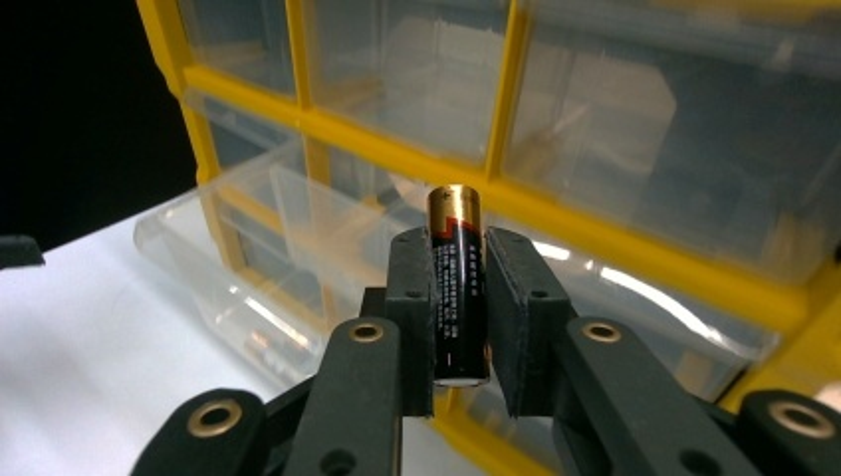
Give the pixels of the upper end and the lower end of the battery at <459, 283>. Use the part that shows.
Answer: <452, 185> and <465, 385>
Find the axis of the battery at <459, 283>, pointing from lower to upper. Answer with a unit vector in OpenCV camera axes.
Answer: [-0.02, -0.86, 0.51]
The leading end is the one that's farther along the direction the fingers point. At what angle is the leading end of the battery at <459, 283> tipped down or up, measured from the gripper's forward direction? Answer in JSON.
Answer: {"direction": "up", "degrees": 41}
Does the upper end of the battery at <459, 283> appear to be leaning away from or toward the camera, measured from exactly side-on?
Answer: Away.
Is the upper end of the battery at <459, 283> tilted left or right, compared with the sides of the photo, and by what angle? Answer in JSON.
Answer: {"direction": "left", "degrees": 4}
